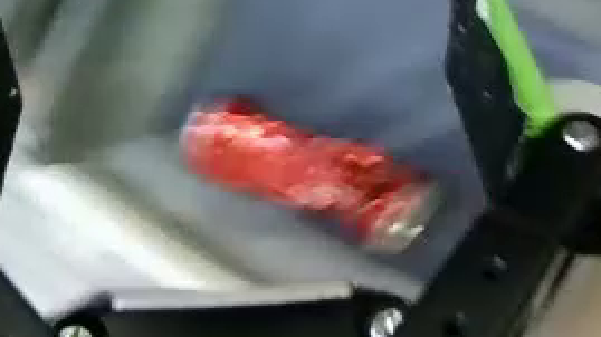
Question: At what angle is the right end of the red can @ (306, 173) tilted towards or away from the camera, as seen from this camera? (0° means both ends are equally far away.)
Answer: 8 degrees towards the camera

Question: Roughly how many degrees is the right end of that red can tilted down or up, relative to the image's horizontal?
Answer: 20 degrees down

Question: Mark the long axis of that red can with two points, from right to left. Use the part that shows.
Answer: (431, 217) and (183, 125)

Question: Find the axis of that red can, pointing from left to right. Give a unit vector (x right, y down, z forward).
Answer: x=0.92, y=0.36, z=-0.14

